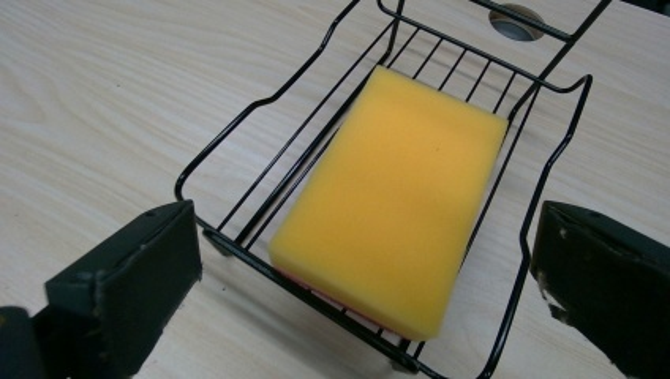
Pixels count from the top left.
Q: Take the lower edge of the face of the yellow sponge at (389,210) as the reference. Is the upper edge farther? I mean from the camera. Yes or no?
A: Yes
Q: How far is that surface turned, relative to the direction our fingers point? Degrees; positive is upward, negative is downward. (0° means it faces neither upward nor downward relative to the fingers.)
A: 44
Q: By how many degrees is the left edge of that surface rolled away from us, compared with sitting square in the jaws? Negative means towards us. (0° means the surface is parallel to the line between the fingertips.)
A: -2
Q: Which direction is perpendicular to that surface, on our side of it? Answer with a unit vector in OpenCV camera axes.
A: [0.05, -0.44, -0.89]
